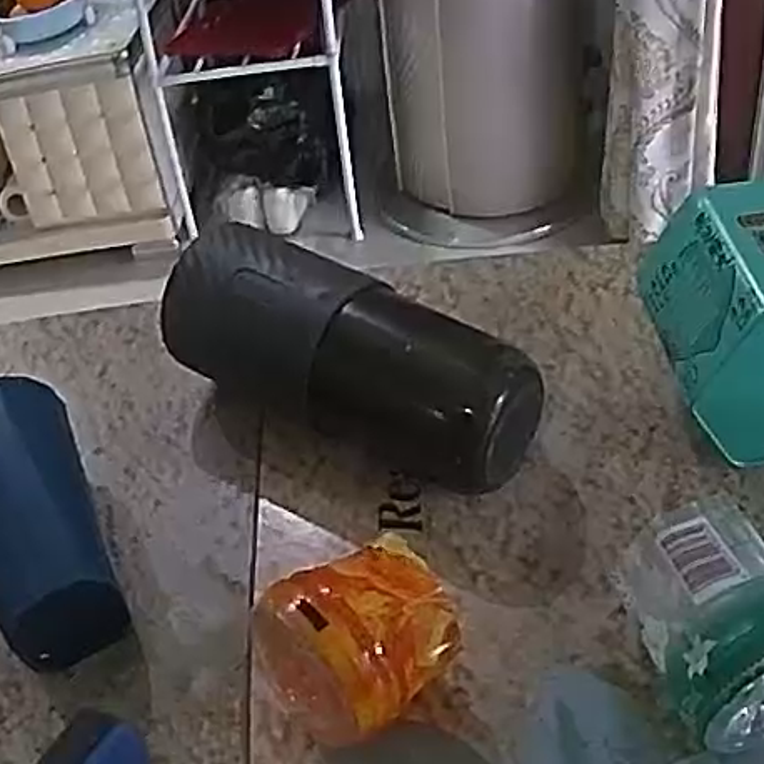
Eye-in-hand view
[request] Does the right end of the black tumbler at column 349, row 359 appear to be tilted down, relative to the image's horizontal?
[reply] yes
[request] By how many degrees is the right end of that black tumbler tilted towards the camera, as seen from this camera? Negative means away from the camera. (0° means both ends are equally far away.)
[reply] 27
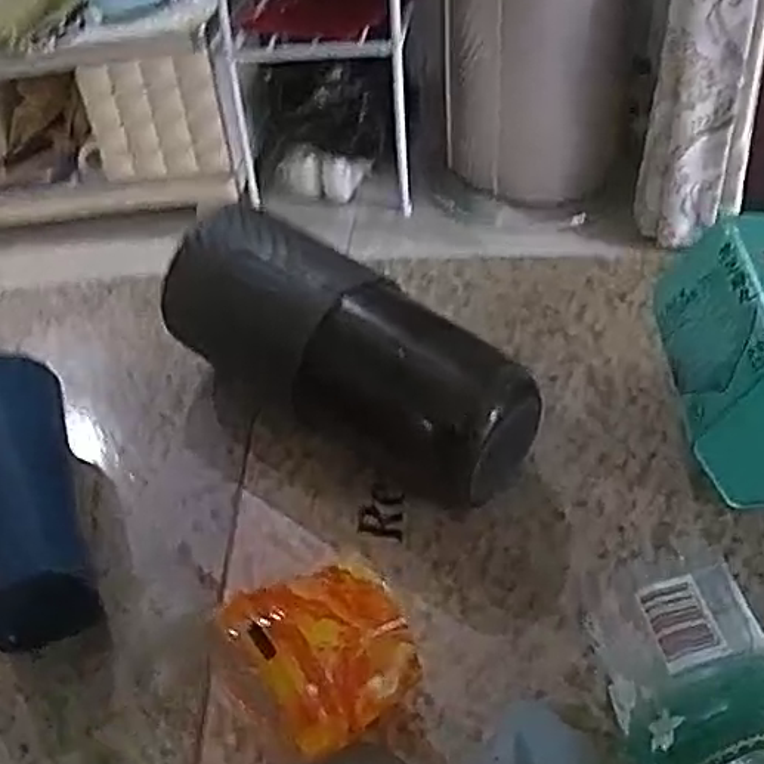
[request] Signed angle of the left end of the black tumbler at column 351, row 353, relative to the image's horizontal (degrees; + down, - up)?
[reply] -33
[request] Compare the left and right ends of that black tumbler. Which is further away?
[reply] left
